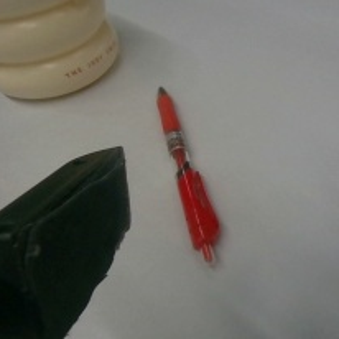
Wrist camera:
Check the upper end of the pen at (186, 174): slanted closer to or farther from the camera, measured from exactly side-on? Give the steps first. Ends: upper (160, 88); lower (214, 260)
Axis, lower to upper (right, down, forward): (-0.20, -0.73, 0.66)
Result: farther
